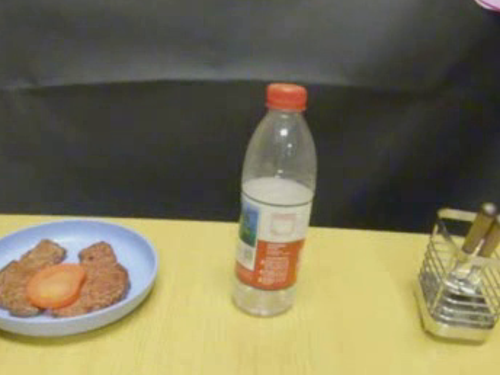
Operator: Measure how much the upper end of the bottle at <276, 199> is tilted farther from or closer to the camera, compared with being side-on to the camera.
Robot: closer by 16°
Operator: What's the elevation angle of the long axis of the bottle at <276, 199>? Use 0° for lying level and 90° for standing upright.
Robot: 84°
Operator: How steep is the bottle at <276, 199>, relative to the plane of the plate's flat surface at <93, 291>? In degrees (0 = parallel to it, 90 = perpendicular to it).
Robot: 81°
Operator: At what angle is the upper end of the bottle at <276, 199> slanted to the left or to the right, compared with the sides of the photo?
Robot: right by 6°
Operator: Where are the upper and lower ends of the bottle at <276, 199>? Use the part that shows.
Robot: <285, 83> and <259, 315>
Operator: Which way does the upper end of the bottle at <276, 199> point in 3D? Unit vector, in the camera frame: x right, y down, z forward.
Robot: x=0.08, y=-0.97, z=-0.23
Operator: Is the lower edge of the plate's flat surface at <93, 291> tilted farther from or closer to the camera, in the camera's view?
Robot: closer
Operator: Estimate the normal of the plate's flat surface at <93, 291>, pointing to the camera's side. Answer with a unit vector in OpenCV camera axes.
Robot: x=0.08, y=-0.92, z=-0.38
